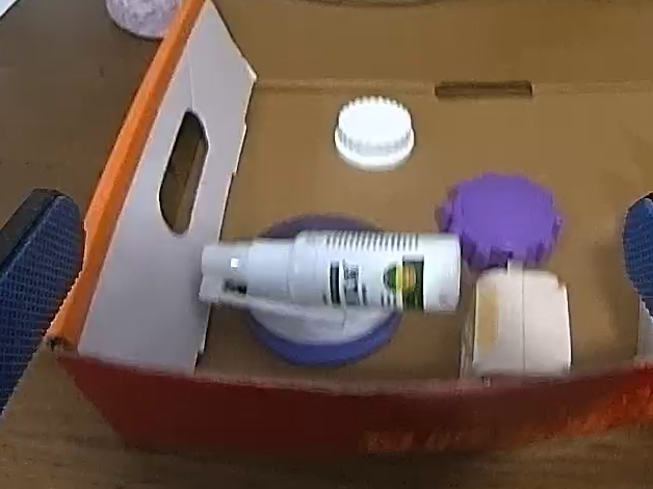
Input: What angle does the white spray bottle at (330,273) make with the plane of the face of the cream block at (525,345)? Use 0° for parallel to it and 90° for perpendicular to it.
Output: 13 degrees
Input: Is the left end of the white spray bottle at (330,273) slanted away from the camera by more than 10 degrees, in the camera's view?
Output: yep
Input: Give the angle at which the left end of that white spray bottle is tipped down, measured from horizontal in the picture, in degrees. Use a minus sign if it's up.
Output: 0
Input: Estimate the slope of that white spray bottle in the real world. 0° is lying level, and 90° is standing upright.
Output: 13 degrees
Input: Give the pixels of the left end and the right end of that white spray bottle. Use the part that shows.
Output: (199,271) and (462,269)
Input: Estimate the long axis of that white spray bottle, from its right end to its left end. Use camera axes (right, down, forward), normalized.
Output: [-0.95, 0.02, 0.30]
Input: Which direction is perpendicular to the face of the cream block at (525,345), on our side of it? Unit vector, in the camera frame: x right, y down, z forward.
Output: [-0.02, -0.62, -0.78]
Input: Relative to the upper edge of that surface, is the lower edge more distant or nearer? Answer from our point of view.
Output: nearer
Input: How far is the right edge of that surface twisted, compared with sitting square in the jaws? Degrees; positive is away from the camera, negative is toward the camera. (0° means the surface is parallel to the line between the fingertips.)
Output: -1
